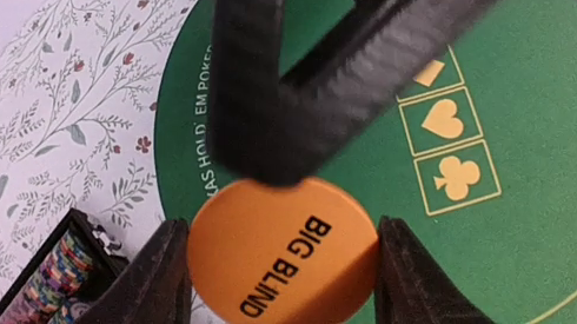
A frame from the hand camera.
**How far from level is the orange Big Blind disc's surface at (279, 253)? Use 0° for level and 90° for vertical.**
33 degrees

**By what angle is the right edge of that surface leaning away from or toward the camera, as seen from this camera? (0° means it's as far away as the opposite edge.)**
Toward by 5 degrees

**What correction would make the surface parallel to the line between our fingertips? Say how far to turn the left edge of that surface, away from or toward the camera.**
Turn it toward the camera by 4 degrees

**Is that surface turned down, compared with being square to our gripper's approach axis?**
No

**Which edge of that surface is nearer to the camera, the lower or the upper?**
Upper

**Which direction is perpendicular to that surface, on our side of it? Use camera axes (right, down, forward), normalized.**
(-0.06, 0.26, -0.96)

